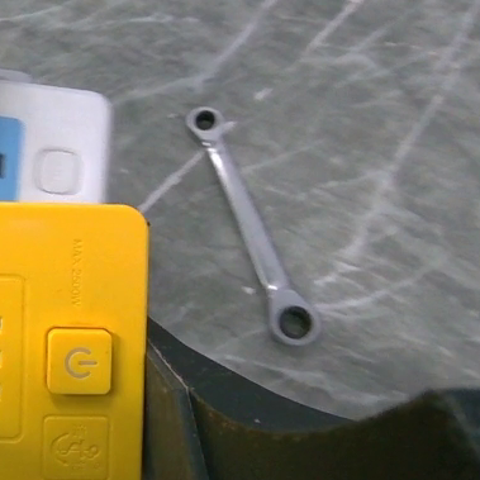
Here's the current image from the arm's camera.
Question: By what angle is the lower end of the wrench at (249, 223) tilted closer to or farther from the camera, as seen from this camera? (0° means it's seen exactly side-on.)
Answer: closer by 20°

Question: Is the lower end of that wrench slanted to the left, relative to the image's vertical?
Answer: no

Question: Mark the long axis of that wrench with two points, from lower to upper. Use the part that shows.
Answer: (301, 345) and (198, 107)

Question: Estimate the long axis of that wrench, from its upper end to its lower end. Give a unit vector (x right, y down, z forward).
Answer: (0.35, 0.89, -0.31)

